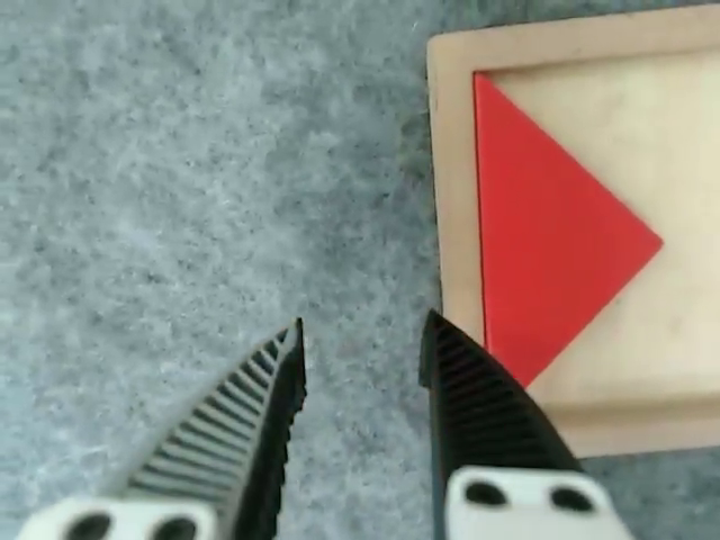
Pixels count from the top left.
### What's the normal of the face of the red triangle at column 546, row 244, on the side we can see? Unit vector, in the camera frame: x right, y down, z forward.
[-0.01, 0.21, -0.98]

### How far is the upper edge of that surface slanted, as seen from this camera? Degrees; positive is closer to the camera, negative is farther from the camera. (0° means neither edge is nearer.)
10

